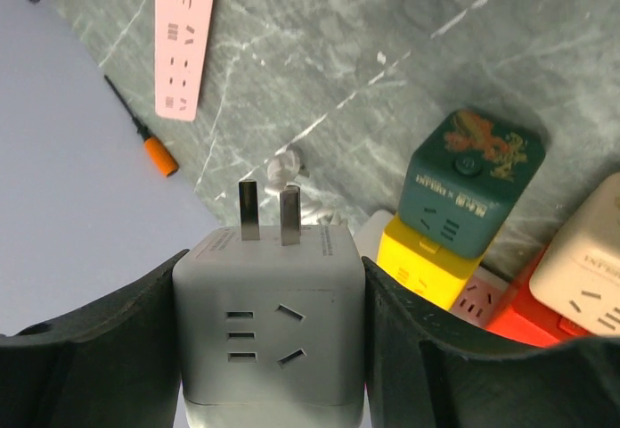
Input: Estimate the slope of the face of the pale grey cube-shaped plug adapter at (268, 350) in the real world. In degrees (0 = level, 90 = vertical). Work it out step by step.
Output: Normal (right, down, forward): [-0.02, 0.16, -0.99]
Up: [-0.65, 0.57, -0.51]
Result: 53 degrees.
